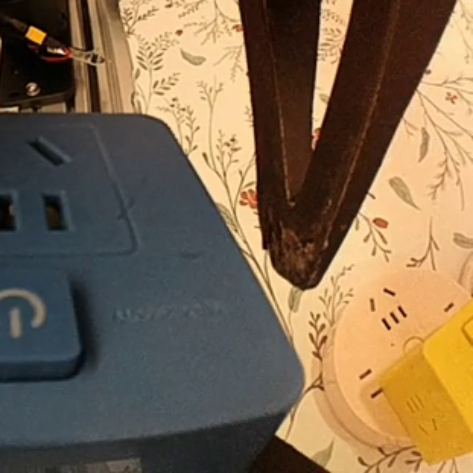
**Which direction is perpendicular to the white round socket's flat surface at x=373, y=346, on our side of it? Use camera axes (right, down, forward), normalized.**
(0.04, -0.49, -0.87)

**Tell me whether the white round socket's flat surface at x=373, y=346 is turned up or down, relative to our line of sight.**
up

